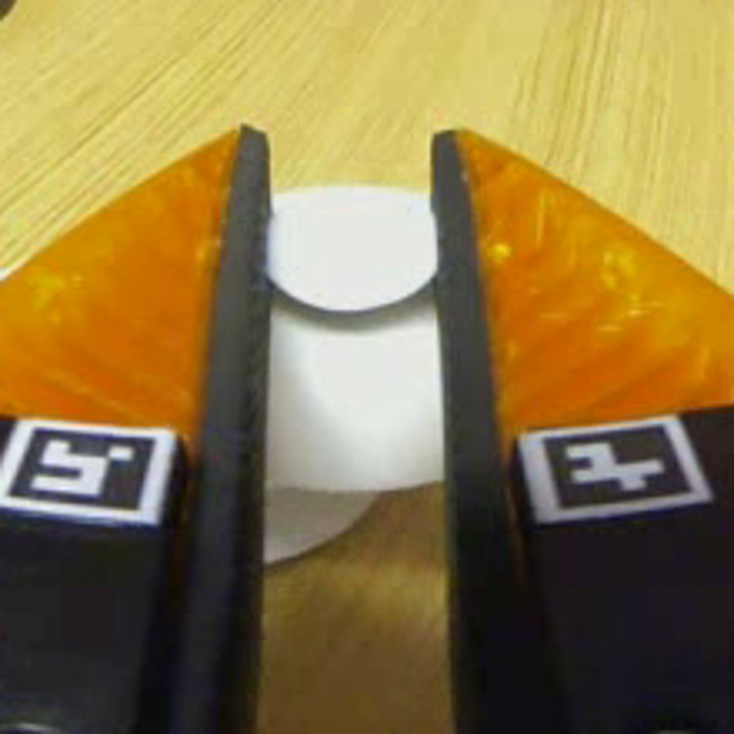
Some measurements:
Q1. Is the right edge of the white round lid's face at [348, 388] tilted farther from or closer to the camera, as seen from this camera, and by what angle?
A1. closer by 3 deg

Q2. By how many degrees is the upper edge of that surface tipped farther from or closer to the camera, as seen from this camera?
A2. farther by 19 deg

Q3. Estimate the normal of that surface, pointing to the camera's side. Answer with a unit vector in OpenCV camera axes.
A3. [-0.03, -0.36, -0.93]

